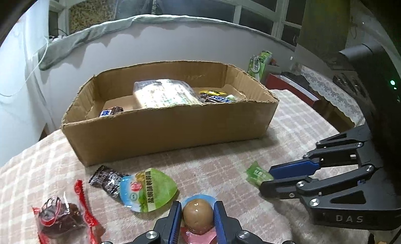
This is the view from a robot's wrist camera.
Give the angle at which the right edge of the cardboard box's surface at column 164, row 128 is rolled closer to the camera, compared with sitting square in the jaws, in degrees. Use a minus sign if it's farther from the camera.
-16
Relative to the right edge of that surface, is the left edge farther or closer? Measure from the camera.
closer
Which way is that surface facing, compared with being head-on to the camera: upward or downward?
down
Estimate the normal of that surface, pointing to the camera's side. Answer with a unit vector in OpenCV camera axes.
(0.29, 0.65, -0.70)
